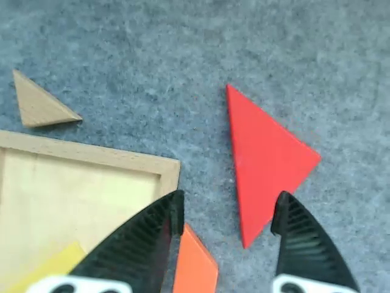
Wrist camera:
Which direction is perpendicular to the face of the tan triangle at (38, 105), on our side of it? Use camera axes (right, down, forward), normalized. (-0.08, 0.03, -1.00)
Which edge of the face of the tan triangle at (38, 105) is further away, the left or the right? the left edge
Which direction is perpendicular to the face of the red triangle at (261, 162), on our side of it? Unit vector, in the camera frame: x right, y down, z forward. (-0.08, 0.01, -1.00)
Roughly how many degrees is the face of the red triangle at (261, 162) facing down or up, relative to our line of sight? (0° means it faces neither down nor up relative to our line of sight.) down by 4°
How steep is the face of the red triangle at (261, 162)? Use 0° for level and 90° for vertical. 1°
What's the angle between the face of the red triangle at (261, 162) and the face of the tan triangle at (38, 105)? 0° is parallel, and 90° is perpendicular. 2°
